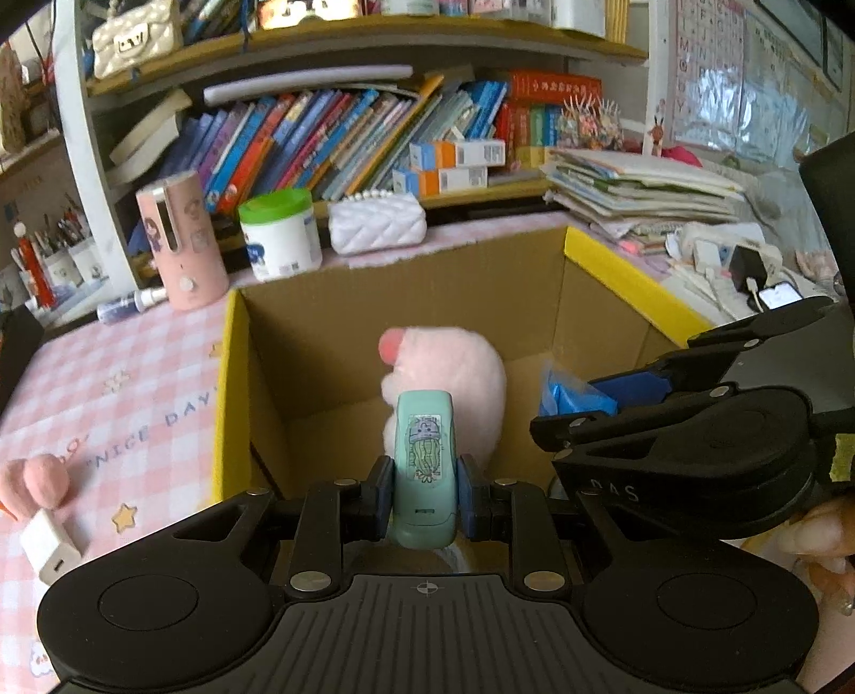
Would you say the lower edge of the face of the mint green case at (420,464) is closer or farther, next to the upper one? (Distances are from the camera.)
closer
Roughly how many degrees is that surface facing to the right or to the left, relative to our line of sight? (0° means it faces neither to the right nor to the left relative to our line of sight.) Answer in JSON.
{"direction": "left", "degrees": 2}
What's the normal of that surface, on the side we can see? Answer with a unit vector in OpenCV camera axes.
x=-0.02, y=-0.72, z=-0.70
